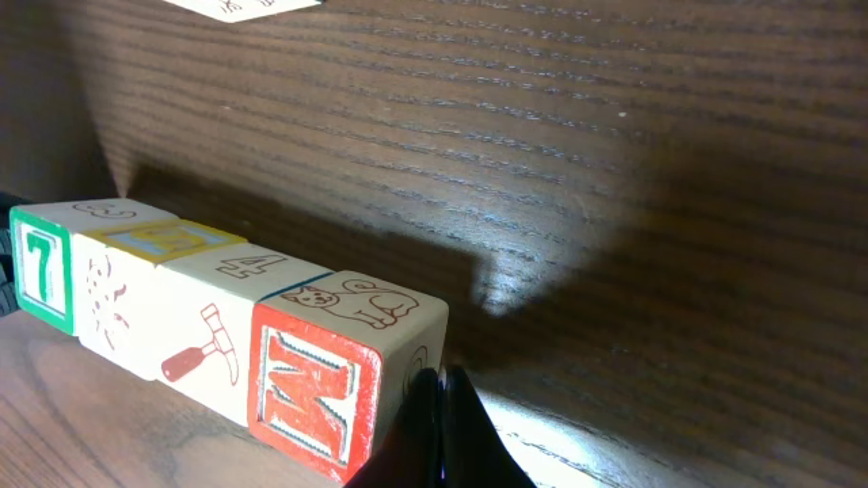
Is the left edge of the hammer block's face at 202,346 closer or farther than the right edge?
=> farther
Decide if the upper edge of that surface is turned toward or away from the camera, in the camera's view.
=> toward
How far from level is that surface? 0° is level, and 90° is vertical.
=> 1°
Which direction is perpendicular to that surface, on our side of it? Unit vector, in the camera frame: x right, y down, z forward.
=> (-0.41, 0.16, -0.90)
